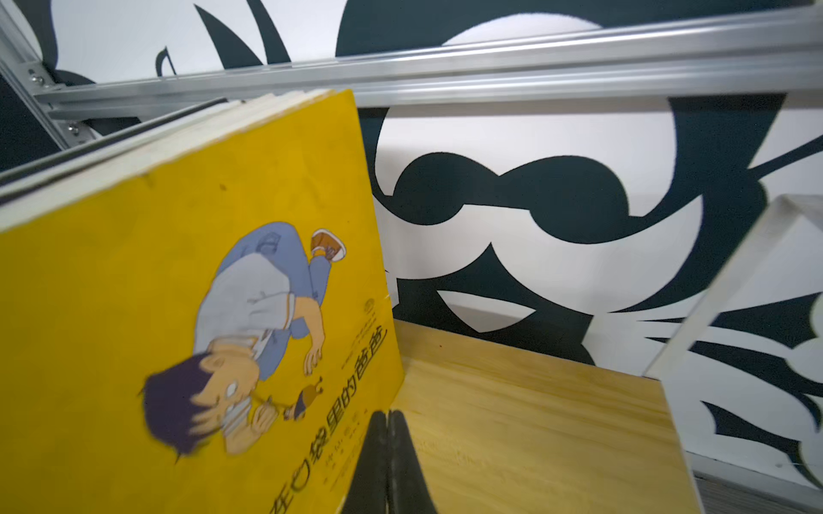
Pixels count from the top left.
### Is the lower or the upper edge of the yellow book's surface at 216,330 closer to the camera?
upper

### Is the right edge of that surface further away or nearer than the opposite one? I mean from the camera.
further away

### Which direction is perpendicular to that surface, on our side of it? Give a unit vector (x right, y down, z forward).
[0.86, 0.19, -0.47]

